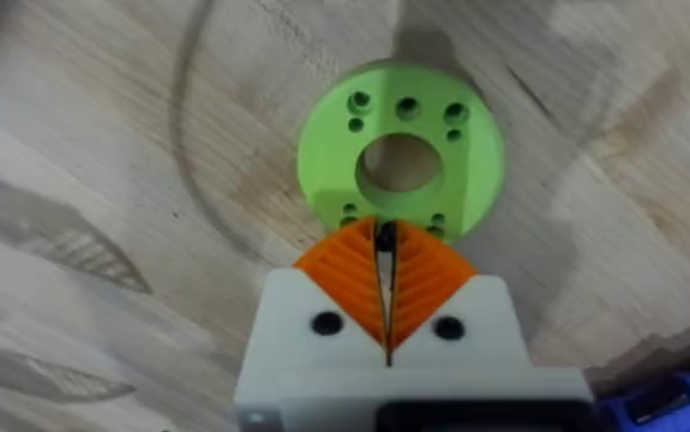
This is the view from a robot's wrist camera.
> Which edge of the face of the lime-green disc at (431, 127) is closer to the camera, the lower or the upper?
upper
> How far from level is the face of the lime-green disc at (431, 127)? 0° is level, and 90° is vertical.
0°
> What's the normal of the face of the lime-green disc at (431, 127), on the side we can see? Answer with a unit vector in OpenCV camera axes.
(-0.12, 0.51, -0.85)
